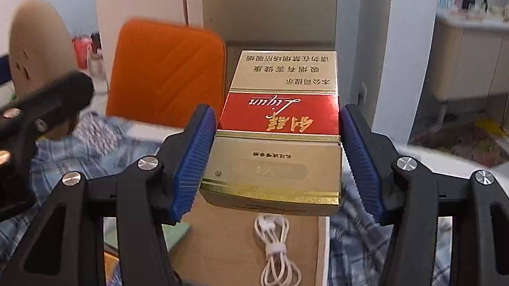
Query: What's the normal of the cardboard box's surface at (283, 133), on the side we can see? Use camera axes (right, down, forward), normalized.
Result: (-0.18, -0.53, -0.83)
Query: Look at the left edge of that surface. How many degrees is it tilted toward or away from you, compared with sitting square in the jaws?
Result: Away by 7°
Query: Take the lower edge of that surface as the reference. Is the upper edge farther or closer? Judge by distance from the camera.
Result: Farther
